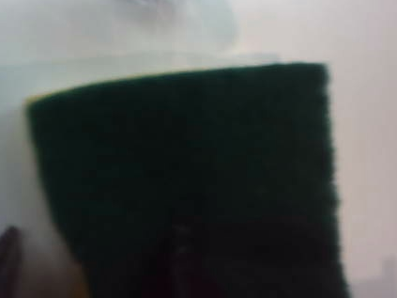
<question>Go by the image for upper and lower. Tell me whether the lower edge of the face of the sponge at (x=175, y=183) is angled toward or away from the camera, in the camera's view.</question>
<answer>Away</answer>
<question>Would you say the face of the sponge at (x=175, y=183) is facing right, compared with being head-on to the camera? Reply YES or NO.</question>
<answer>YES</answer>
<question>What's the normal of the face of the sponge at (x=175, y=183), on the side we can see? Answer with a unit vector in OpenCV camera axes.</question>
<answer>[0.33, 0.15, -0.93]</answer>
